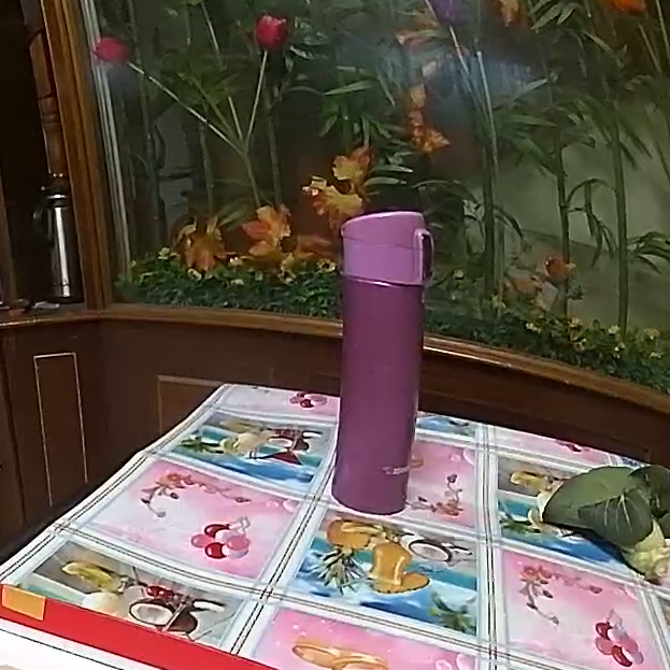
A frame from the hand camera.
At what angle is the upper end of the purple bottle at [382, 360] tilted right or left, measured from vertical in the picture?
right by 4°
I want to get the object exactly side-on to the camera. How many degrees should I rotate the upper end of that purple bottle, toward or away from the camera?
turn it away from the camera by 13°
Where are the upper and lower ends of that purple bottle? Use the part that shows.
[384, 207] and [365, 512]
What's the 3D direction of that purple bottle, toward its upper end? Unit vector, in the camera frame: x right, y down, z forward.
x=0.08, y=-0.98, z=-0.19
